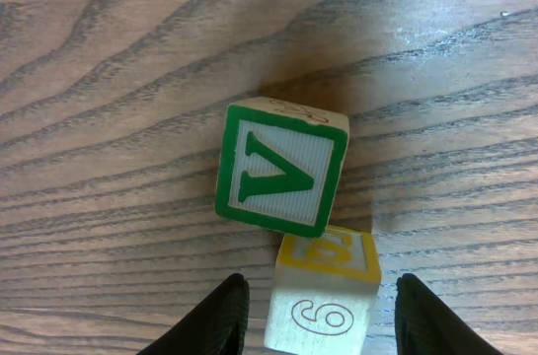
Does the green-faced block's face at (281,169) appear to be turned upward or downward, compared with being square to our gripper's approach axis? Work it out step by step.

Normal (right, down, forward): x=-0.24, y=0.28, z=-0.93
Fingers: x=0.14, y=-0.44, z=0.89
Result: Upward.

